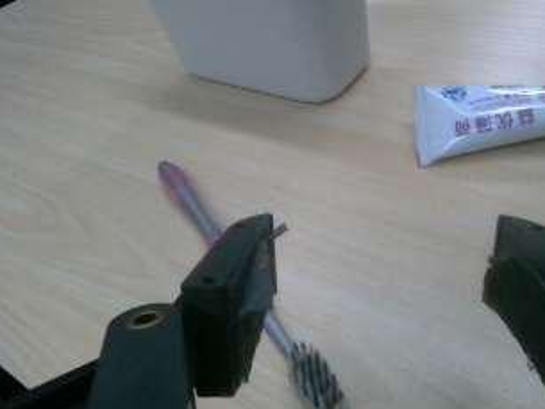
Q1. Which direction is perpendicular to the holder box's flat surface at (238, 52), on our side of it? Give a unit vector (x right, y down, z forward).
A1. x=-0.59, y=0.69, z=-0.41

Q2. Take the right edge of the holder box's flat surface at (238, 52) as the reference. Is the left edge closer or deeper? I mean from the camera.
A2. deeper

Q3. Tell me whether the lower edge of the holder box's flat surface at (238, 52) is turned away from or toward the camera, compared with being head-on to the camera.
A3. away from the camera

